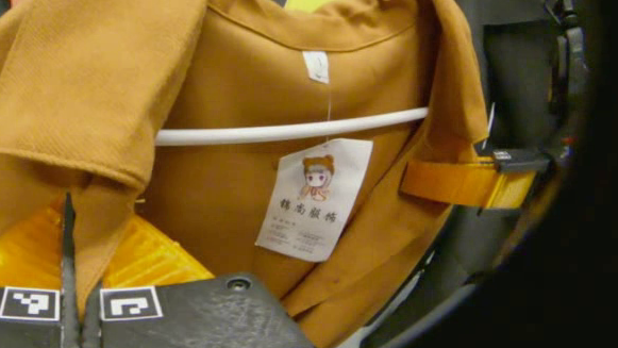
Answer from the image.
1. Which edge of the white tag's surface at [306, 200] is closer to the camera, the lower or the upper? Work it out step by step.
Normal (right, down, forward): [-0.02, 0.29, -0.96]
Result: Upper
